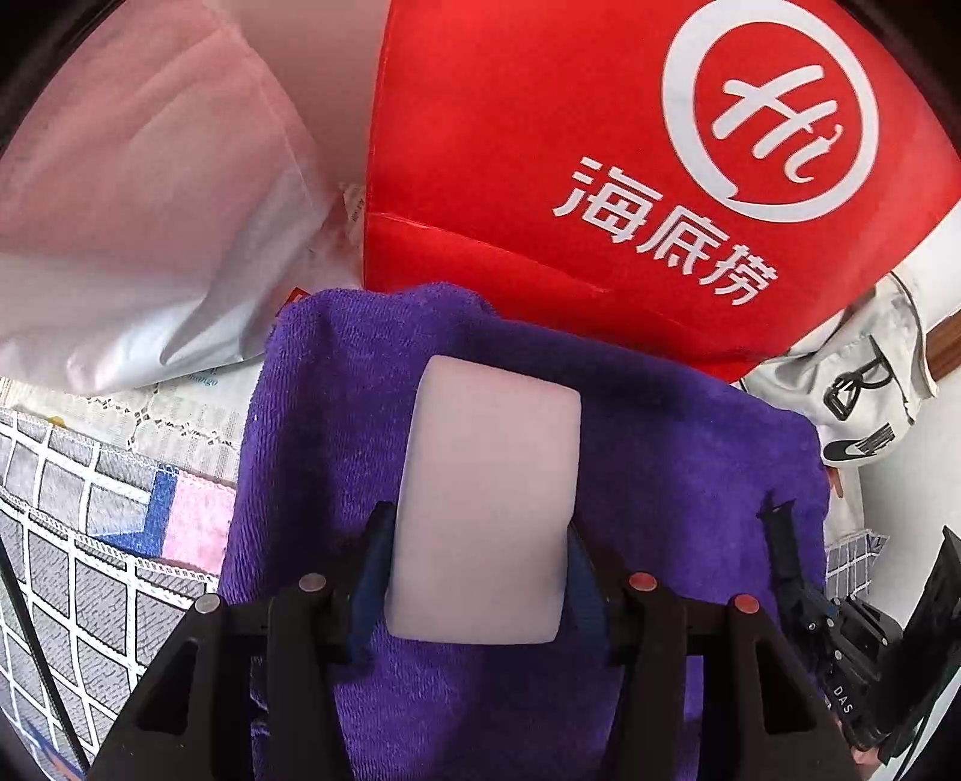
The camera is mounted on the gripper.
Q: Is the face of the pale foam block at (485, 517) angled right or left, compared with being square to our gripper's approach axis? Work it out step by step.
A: Normal (right, down, forward): x=0.30, y=-0.28, z=-0.91
Fingers: x=-0.03, y=-0.19, z=0.98
Result: Right.
